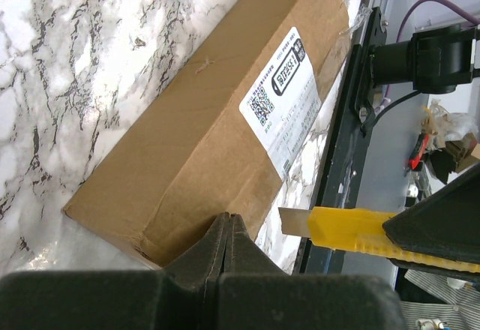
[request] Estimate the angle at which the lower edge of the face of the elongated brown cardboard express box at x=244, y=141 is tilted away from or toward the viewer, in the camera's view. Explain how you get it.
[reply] Normal (right, down, forward): x=0.74, y=0.06, z=-0.67
Result: 0°
